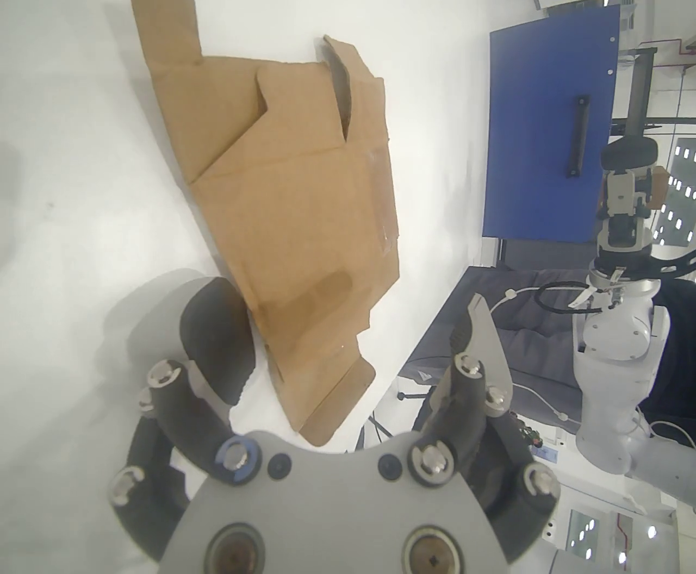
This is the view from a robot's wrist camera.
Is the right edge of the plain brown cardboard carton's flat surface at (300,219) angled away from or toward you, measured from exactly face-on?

away

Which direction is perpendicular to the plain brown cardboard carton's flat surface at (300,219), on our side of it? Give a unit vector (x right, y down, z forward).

x=0.80, y=0.19, z=-0.57

